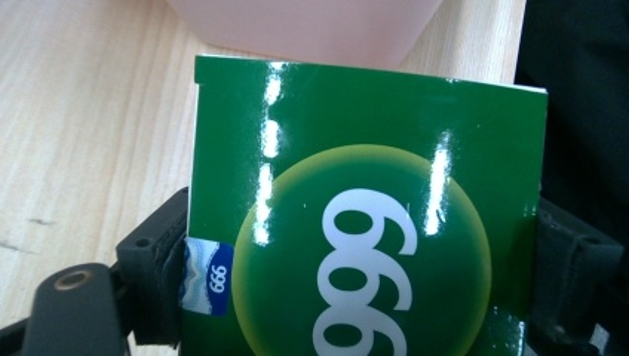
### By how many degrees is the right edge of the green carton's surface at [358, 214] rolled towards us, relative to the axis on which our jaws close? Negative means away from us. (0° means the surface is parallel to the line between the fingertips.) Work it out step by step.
Normal (right, down, forward): (-0.01, 0.03, -1.00)
Line between the fingertips: (1.00, 0.00, 0.00)
Result: 1

